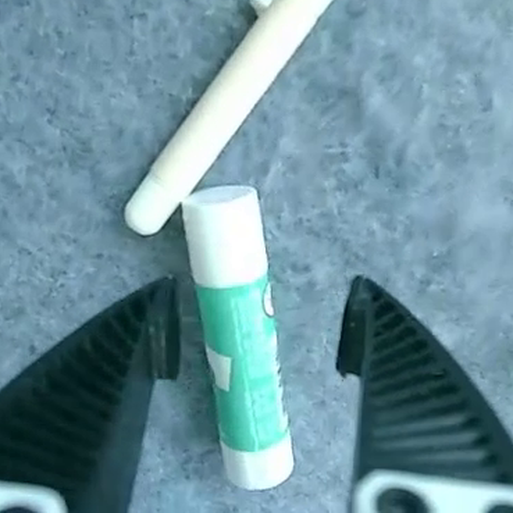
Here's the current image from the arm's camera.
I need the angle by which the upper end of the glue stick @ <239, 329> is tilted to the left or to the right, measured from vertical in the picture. Left by 9 degrees
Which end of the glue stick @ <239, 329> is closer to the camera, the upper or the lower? Upper
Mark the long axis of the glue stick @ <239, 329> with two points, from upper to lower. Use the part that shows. <218, 186> and <264, 489>
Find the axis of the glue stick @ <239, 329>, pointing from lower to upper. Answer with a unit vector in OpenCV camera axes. x=-0.13, y=-0.93, z=-0.33
